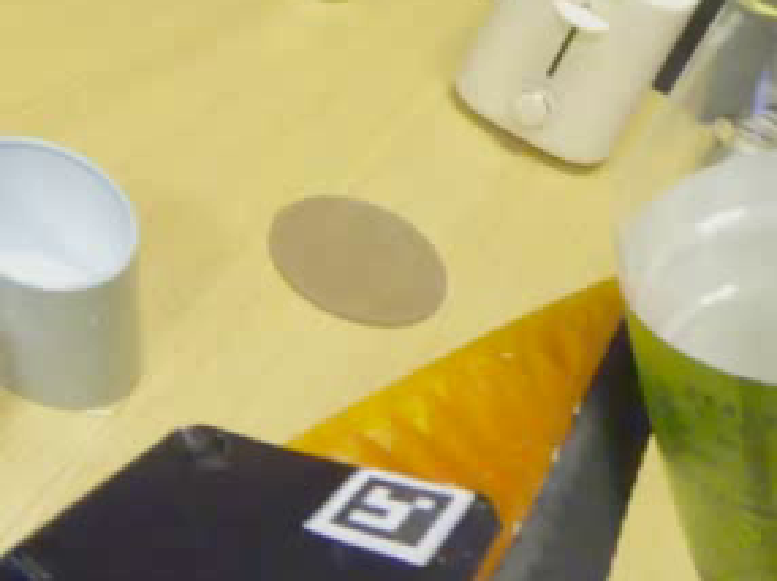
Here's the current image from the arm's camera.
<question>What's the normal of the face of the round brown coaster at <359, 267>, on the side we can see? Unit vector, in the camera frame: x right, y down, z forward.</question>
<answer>[0.29, -0.68, -0.68]</answer>
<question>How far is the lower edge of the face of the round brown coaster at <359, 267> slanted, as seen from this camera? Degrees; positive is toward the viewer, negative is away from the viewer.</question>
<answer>46</answer>
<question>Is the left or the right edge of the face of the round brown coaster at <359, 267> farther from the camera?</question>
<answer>the right edge</answer>
